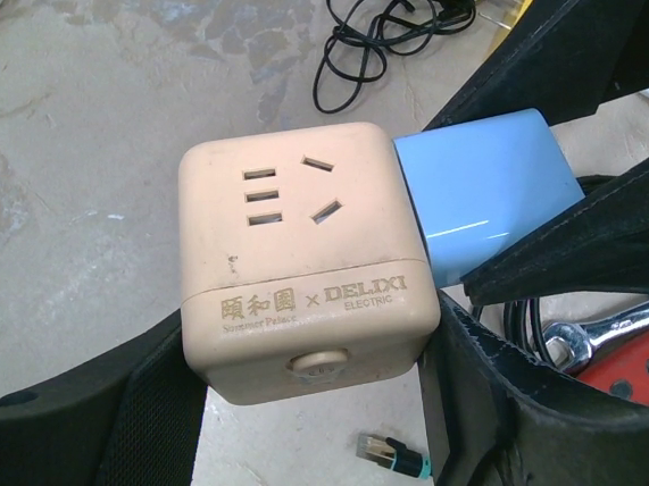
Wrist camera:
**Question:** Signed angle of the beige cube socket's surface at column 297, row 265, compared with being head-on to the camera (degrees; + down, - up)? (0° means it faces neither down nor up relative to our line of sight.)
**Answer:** -23

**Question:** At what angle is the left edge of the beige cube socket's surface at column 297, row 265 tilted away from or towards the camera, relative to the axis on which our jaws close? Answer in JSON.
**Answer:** {"direction": "none", "degrees": 0}

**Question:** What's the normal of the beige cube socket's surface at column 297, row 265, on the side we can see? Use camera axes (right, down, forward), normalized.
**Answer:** (-0.03, -0.43, -0.90)

